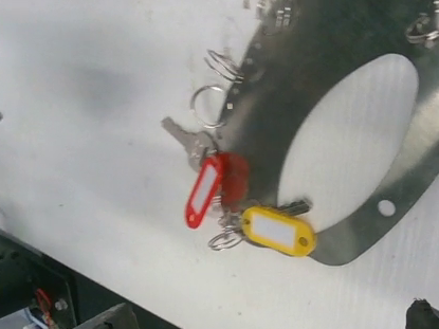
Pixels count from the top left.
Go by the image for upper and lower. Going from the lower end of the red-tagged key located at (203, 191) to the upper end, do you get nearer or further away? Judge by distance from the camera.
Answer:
nearer
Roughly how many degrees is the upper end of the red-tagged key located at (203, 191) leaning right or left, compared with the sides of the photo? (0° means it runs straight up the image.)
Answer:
24° right
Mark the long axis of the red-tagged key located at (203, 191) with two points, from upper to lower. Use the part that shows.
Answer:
(219, 156) and (188, 226)
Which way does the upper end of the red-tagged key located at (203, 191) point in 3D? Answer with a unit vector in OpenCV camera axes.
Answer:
(0.38, -0.81, -0.45)
